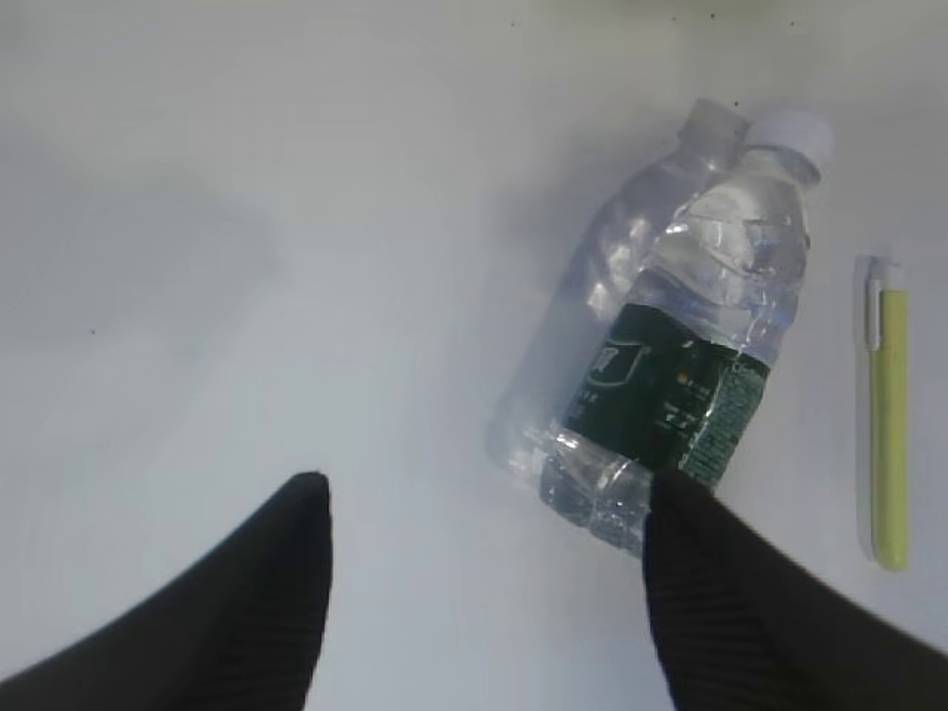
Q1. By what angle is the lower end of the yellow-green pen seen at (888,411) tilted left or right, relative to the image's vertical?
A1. right by 1°

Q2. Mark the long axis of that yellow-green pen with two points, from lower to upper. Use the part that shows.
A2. (891,569) and (885,259)

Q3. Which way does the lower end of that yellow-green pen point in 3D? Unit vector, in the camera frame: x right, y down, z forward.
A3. (0.00, 1.00, -0.01)

